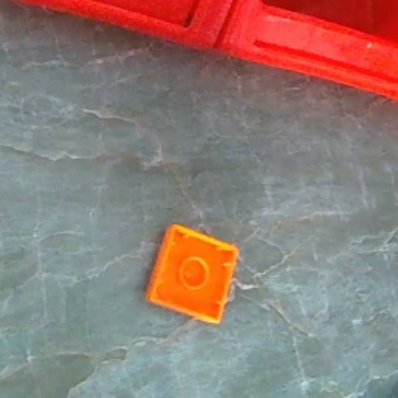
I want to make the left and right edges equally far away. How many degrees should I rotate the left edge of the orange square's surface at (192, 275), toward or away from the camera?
turn it 20 deg away from the camera
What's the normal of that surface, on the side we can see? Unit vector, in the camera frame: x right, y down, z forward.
[0.35, -0.13, -0.93]
